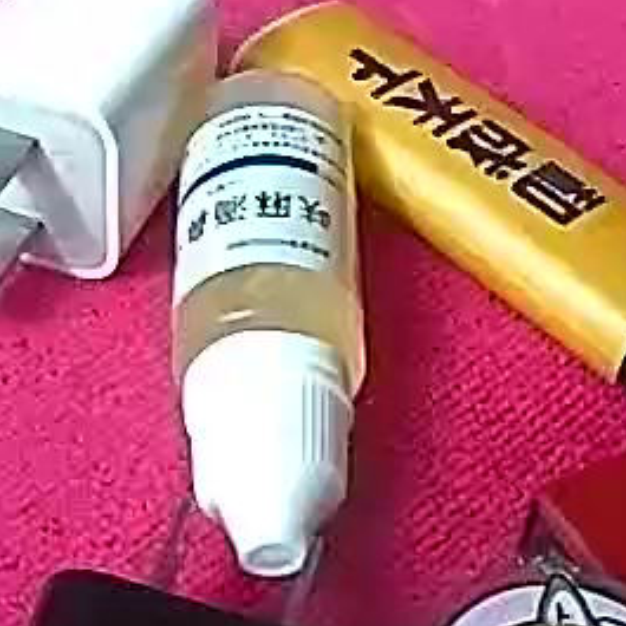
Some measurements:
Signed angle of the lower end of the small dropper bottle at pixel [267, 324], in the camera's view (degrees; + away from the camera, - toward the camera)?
-32
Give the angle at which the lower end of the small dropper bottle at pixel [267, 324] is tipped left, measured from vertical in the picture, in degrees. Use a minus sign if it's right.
-2
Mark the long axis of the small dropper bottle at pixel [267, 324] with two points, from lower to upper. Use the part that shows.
[279, 577] and [259, 71]
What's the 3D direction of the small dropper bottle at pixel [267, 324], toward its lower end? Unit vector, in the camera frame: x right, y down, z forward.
[0.05, 0.86, -0.52]
